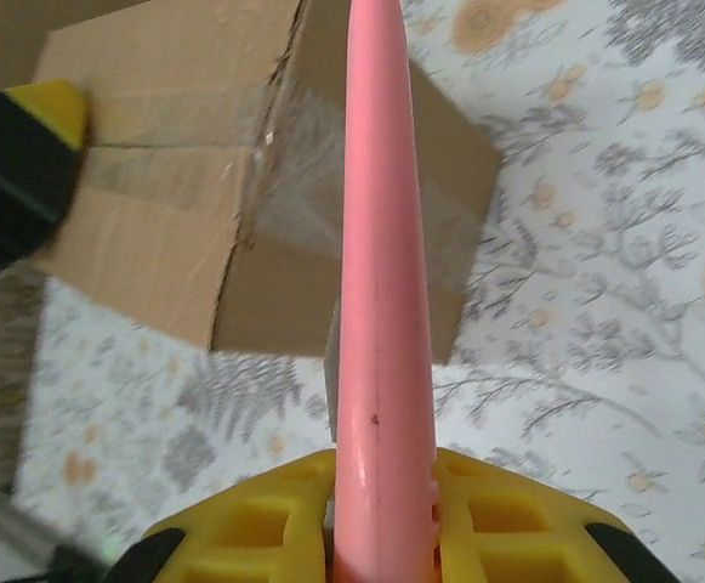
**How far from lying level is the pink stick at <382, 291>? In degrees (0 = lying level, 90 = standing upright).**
2 degrees

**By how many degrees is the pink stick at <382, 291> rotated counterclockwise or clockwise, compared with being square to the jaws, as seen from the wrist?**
0 degrees

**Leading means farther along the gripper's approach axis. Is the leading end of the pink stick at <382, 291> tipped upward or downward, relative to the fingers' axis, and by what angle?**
up by 52 degrees

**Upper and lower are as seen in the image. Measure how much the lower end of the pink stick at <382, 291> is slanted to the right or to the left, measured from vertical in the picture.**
right by 1 degree

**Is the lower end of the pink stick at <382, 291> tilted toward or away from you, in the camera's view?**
toward

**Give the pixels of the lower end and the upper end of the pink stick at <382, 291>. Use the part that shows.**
<388, 582> and <376, 0>

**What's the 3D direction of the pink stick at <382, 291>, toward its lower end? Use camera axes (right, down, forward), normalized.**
[0.01, 0.97, -0.23]

